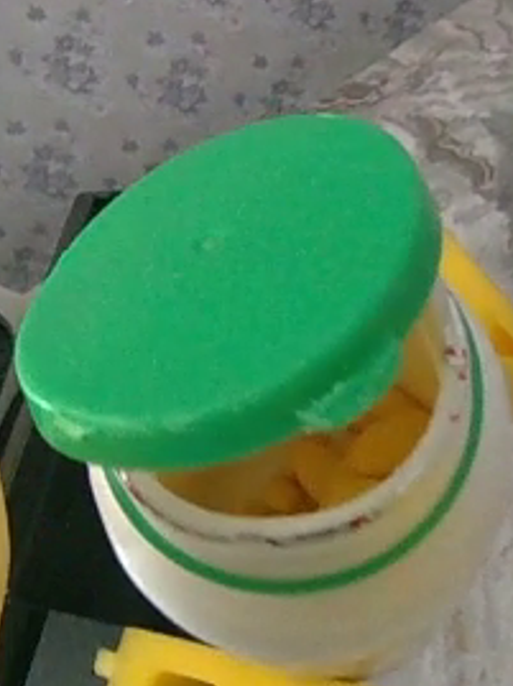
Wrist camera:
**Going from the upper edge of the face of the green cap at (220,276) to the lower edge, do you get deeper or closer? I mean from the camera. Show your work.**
Normal (right, down, forward): [-0.39, -0.59, -0.71]
Result: closer

